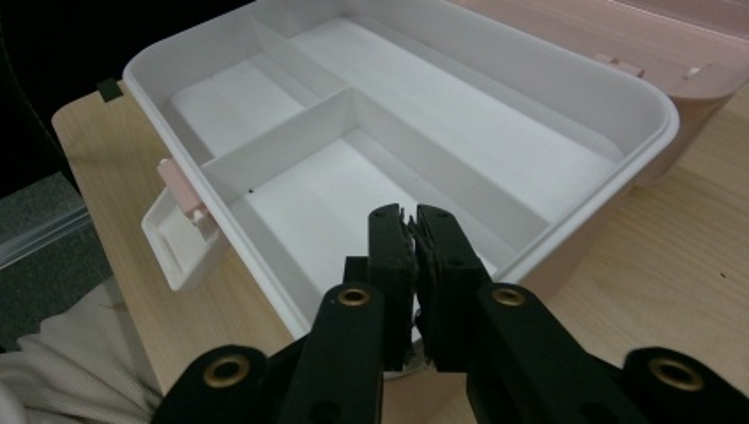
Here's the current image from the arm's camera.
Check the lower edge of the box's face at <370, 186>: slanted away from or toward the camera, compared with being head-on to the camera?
toward
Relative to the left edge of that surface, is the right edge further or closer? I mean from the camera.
closer
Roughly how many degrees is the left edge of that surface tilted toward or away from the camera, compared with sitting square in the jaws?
away by 6°
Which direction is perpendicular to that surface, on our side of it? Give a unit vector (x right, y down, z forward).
[-0.10, -0.61, -0.78]
